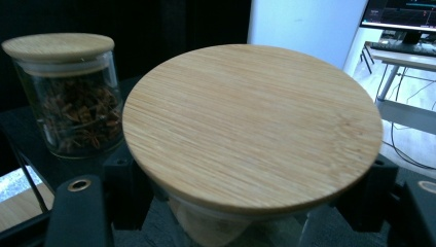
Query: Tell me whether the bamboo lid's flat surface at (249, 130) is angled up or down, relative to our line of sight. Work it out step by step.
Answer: Normal (right, down, forward): (-0.01, -0.70, -0.71)
Result: up
